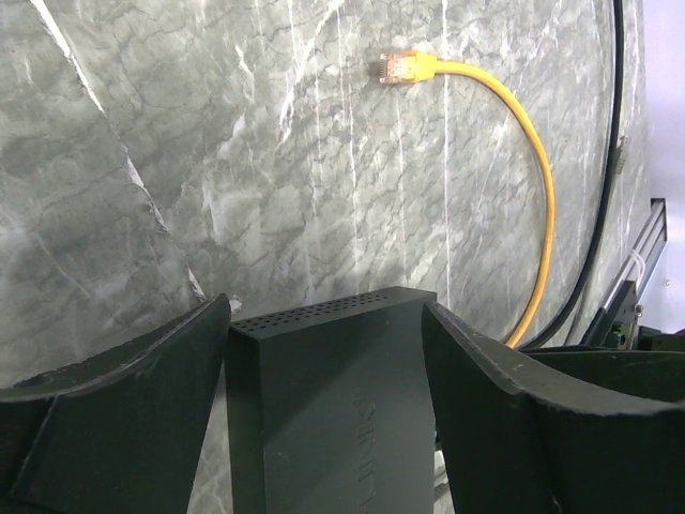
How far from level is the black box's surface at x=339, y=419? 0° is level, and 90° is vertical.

1°

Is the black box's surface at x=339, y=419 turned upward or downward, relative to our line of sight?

down

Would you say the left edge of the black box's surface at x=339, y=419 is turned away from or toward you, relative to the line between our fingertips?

toward

